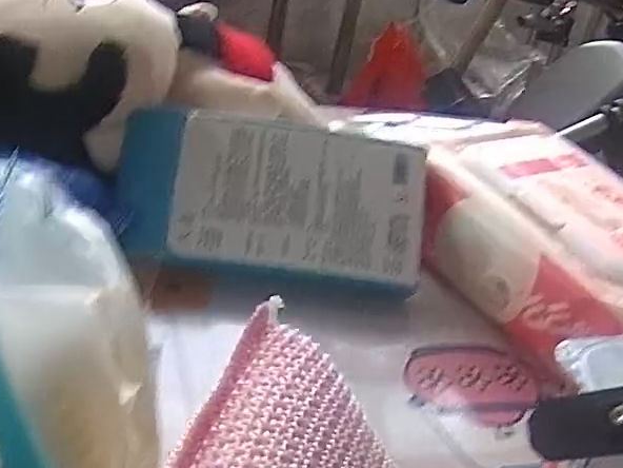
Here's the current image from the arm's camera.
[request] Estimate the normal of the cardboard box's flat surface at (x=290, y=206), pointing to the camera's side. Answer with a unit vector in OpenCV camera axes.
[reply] x=0.17, y=-0.29, z=-0.94
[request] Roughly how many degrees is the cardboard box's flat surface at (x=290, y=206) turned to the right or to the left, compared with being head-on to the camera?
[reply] 9 deg right
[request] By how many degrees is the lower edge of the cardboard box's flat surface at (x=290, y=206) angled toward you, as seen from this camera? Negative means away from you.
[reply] 19
